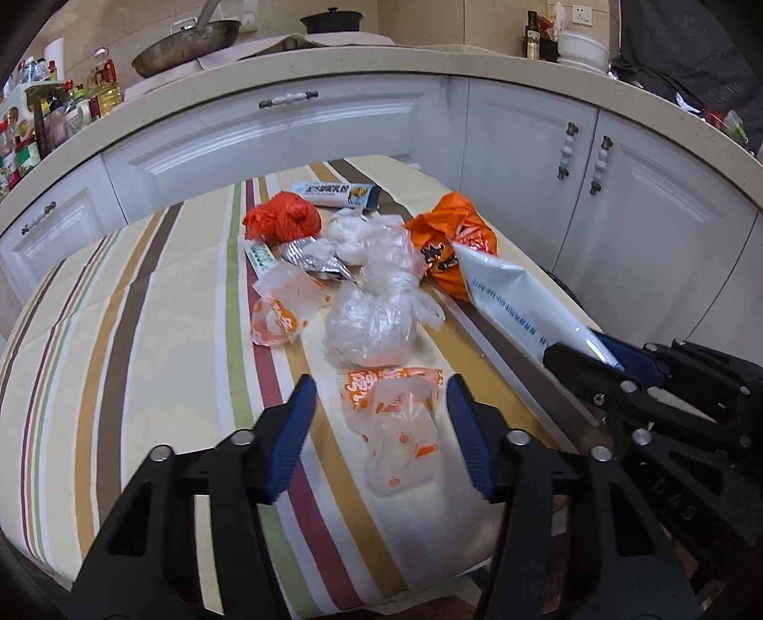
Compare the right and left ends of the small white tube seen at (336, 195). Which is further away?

the left end

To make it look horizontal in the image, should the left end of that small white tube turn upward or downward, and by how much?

turn it downward by 5°

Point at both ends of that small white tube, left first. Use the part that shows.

(291, 191) and (380, 200)

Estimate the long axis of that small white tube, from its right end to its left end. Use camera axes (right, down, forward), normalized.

x=-0.84, y=-0.30, z=0.45

